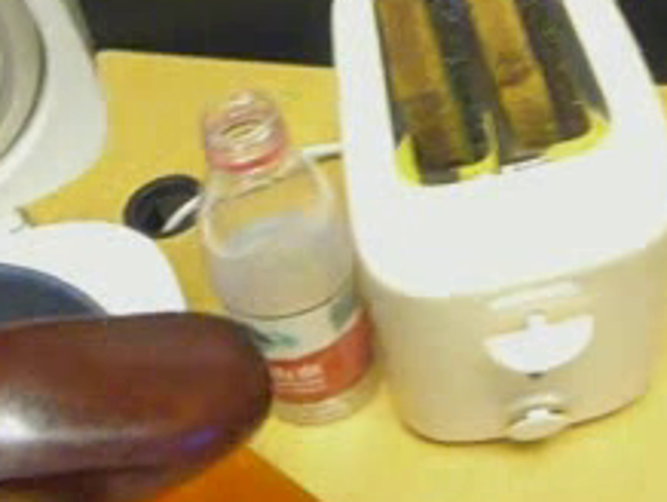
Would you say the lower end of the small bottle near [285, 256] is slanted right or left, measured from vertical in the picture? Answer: Right
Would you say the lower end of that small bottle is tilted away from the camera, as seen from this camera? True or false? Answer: True
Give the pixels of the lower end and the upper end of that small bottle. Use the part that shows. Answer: [339, 417] and [225, 95]
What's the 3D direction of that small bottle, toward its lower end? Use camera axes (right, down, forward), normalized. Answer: [0.21, 0.71, 0.67]
